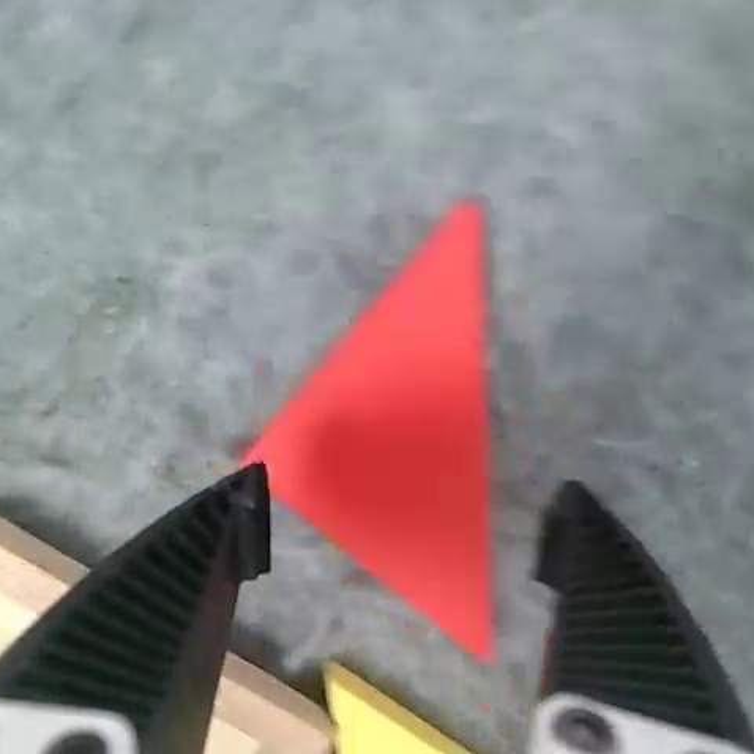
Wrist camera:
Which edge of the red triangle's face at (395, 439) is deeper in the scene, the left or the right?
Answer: the right edge
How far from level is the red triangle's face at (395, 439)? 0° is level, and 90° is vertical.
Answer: 1°
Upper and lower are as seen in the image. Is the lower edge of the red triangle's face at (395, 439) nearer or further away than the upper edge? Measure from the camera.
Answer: further away
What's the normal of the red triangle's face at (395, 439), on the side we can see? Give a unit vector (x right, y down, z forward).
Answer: (0.15, 0.23, -0.96)
